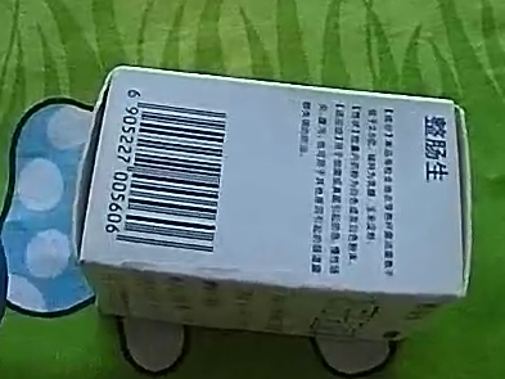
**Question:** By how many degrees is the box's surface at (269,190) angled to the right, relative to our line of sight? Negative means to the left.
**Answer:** 7

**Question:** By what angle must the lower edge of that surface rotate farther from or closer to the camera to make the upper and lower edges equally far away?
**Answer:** Turn it farther from the camera by 20 degrees

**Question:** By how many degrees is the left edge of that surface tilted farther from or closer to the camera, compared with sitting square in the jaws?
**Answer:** Closer by 8 degrees

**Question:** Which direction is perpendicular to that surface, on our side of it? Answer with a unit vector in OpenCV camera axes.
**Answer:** (0.09, -0.35, -0.93)

